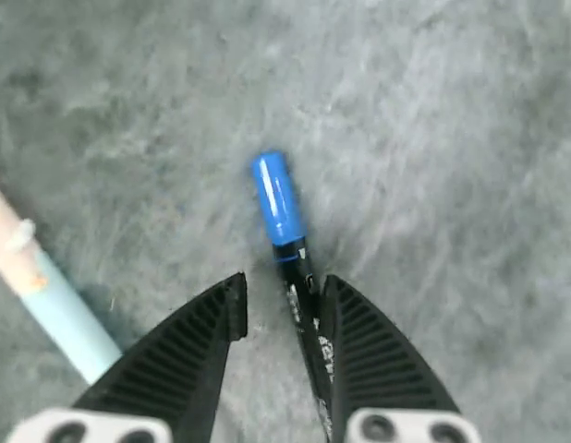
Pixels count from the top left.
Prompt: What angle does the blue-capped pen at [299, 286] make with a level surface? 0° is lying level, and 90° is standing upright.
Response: 3°

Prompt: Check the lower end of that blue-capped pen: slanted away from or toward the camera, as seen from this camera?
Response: away from the camera

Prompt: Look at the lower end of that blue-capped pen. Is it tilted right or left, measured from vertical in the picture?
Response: right

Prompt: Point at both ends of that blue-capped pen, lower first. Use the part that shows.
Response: [335, 438] and [268, 151]

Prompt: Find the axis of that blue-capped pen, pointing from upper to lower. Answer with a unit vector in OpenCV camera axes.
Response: x=0.22, y=0.96, z=0.15

